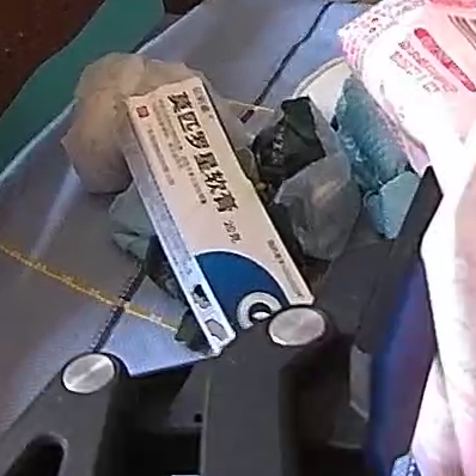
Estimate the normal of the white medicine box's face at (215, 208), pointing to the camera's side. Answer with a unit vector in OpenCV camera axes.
x=0.12, y=-0.23, z=-0.97
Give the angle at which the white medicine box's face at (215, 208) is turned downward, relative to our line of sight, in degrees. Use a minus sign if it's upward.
-16
